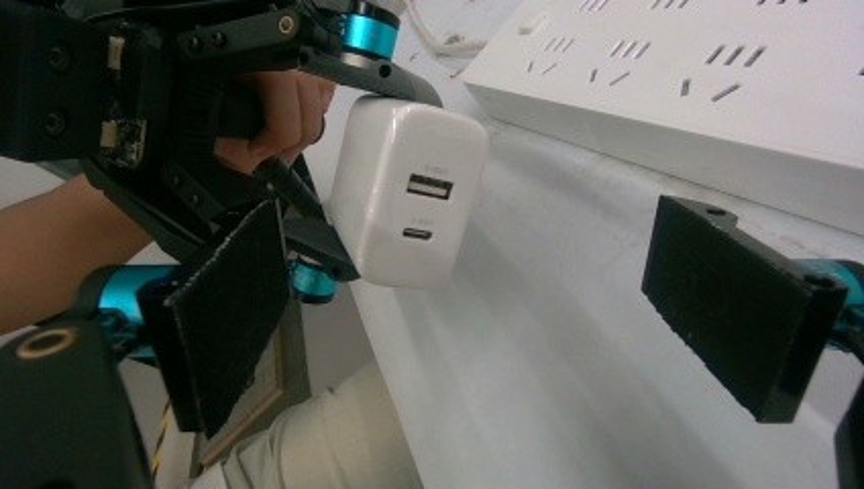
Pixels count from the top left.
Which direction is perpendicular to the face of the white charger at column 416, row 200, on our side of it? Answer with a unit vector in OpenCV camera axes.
x=0.20, y=0.35, z=-0.92
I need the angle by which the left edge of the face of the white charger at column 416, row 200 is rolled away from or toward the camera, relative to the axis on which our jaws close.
11° toward the camera
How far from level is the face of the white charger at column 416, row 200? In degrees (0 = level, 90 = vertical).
76°
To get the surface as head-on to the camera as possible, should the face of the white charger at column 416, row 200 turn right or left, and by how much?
turn it 10° left
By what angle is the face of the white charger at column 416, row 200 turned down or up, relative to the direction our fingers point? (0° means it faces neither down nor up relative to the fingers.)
3° down
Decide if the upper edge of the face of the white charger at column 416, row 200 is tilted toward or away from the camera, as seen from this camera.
toward the camera
